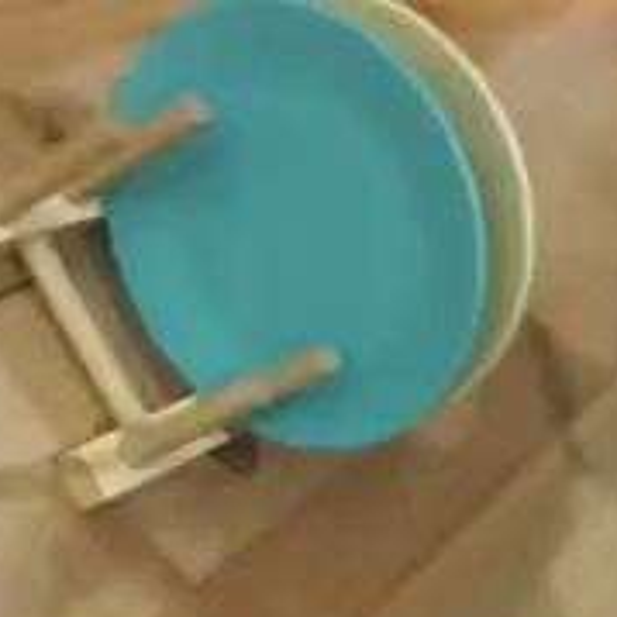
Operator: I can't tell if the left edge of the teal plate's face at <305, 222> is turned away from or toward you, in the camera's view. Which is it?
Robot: away from me
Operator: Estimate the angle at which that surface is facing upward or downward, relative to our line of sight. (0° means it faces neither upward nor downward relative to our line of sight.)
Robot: 9 degrees downward
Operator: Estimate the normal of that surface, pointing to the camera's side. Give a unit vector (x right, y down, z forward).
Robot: x=-0.54, y=0.18, z=-0.82
